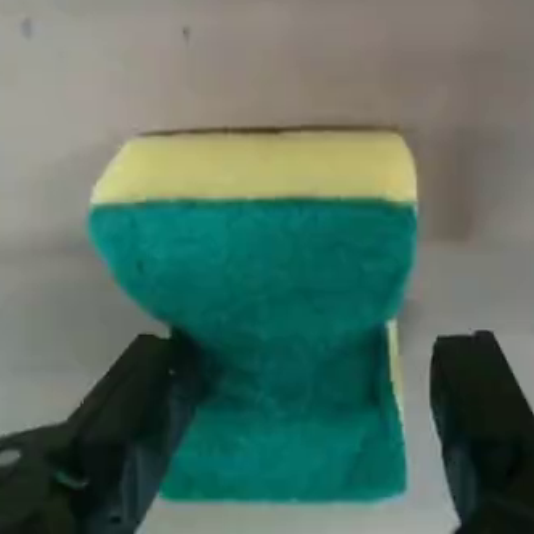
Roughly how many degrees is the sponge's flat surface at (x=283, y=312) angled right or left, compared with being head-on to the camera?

6 degrees left

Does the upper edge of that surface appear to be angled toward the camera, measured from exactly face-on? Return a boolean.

true

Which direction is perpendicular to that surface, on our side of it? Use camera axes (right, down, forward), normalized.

(-0.09, 0.64, -0.76)

